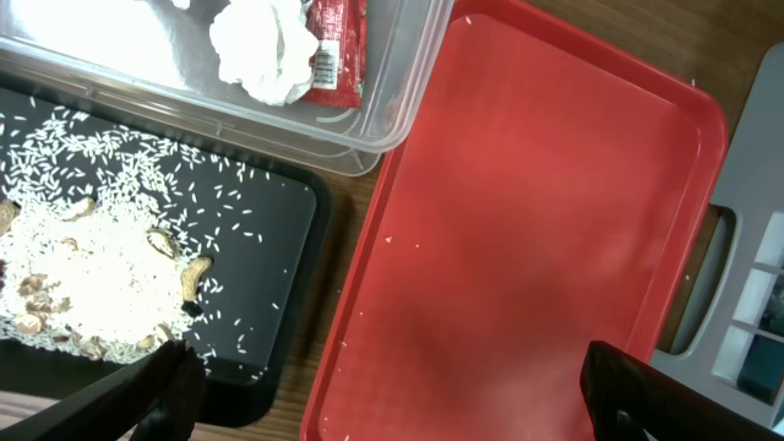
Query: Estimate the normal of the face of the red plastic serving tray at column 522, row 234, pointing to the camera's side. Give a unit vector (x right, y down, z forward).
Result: [0.21, 0.11, -0.97]
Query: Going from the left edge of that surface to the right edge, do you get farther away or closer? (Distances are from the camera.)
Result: farther away
